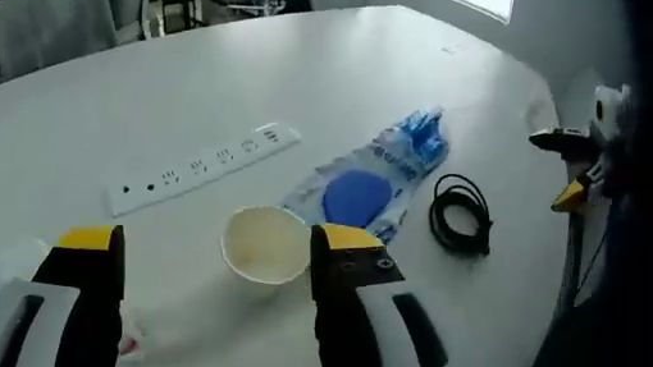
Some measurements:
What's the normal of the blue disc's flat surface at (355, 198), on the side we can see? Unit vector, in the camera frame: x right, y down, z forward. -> [0.16, -0.58, -0.80]
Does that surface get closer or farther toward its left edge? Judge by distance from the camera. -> closer
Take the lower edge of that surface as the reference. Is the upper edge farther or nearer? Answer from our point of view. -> farther
